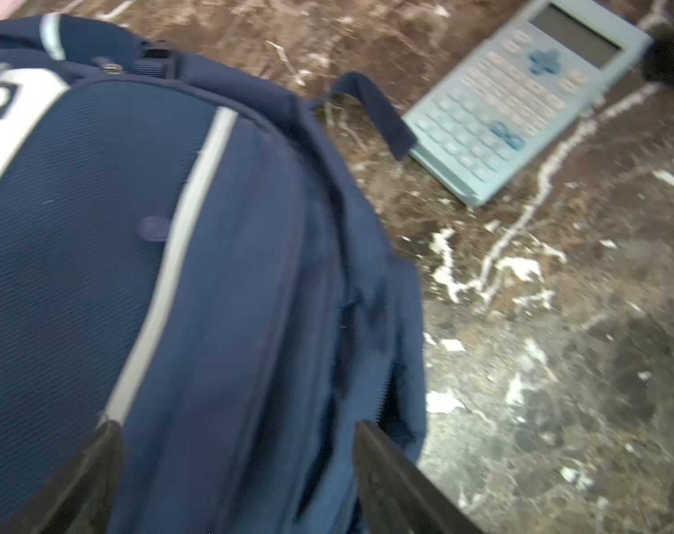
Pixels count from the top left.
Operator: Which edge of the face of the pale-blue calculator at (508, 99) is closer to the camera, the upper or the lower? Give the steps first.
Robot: Normal (right, down, forward): [0.17, -0.19, -0.97]
Result: The lower edge
